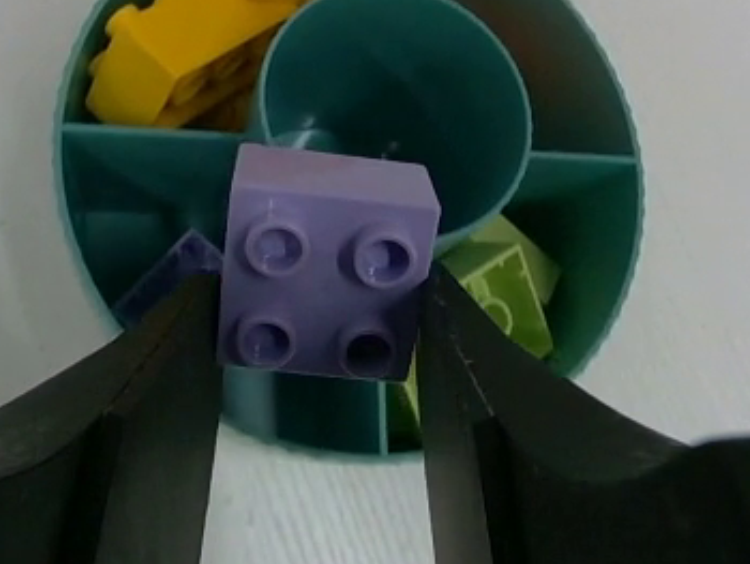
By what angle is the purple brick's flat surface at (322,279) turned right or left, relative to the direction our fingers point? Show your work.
Normal (right, down, forward): x=0.08, y=0.39, z=-0.92
Fingers: x=-0.02, y=-0.84, z=0.54
Result: 4° right.

